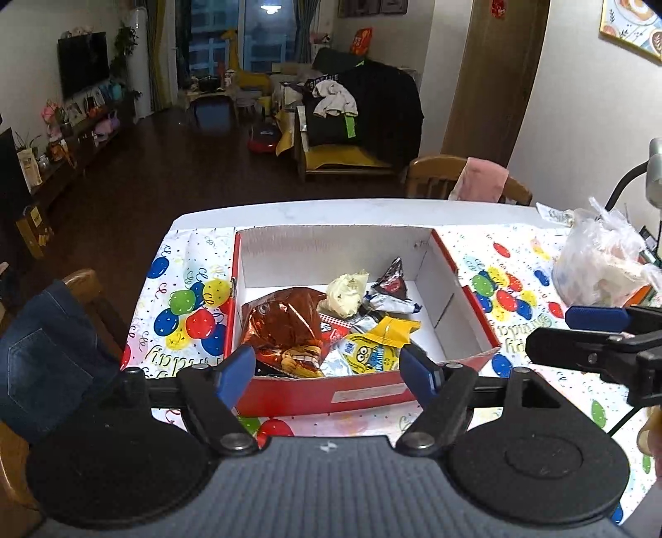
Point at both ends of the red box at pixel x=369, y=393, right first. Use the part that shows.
x=407, y=387 and x=330, y=398
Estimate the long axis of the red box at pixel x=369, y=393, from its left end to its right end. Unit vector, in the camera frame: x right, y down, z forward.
[0.99, -0.05, 0.16]
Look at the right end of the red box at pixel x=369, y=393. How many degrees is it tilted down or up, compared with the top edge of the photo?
up by 8°
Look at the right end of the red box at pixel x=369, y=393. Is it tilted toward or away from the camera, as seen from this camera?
away from the camera
